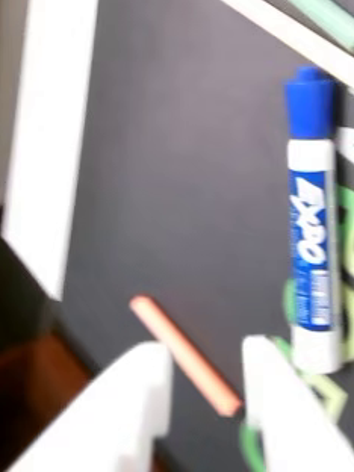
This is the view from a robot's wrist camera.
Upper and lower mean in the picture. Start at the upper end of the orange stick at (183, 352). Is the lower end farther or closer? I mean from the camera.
closer

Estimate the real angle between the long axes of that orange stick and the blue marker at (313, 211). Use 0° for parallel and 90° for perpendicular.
63°

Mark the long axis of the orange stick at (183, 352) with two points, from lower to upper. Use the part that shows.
(235, 412) and (135, 296)

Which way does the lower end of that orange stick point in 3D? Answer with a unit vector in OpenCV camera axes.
x=0.63, y=0.59, z=-0.51

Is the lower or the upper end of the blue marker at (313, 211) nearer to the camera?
upper

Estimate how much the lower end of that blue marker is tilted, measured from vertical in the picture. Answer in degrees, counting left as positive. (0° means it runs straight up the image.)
-1

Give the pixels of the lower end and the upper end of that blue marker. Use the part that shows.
(317, 373) and (309, 67)

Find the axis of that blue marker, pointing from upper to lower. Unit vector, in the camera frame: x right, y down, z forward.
x=0.05, y=0.96, z=0.28

